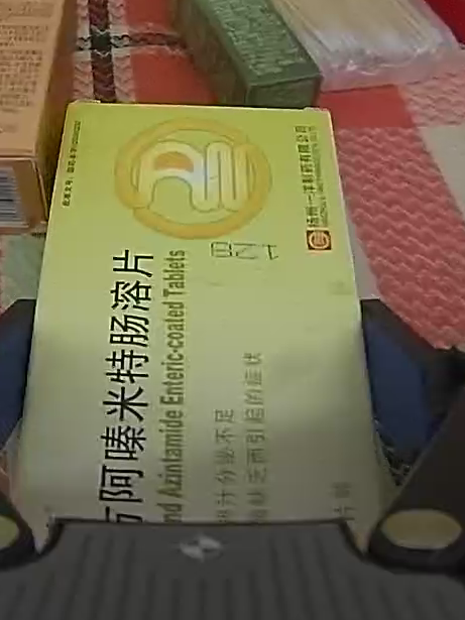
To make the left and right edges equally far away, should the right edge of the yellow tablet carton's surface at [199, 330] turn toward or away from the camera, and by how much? Turn it toward the camera by 3°.
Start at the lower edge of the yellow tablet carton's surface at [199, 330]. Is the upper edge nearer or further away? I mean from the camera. Further away.
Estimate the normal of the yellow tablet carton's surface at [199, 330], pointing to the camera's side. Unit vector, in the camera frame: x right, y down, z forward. x=0.08, y=-0.45, z=-0.89
